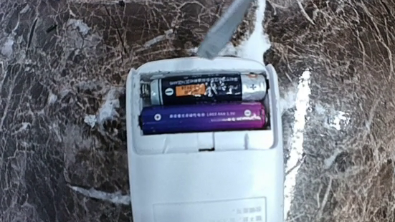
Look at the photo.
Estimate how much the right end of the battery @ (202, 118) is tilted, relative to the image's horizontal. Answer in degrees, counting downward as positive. -3
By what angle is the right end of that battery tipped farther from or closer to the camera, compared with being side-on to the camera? Farther from the camera by 3 deg.
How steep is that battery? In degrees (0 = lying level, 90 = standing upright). 3 deg.
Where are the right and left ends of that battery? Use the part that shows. (266, 115) and (139, 122)
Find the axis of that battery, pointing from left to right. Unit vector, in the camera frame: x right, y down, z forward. (1.00, -0.05, 0.03)
